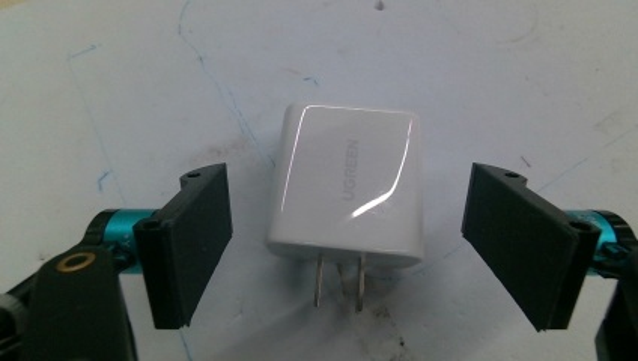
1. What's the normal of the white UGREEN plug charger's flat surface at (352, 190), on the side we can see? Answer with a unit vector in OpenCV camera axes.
x=0.01, y=-0.39, z=-0.92
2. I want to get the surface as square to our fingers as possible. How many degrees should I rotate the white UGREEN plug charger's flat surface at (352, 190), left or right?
Turn it left by 1°.
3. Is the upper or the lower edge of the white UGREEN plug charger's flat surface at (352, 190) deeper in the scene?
Upper.
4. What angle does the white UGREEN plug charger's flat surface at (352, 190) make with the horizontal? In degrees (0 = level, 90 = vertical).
1°.
